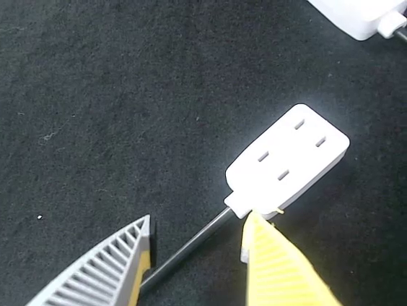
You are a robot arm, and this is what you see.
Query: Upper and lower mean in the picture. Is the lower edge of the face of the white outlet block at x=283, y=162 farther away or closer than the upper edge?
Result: Closer
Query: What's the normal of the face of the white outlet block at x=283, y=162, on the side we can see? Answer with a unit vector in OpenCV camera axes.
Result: [-0.16, -0.32, -0.93]
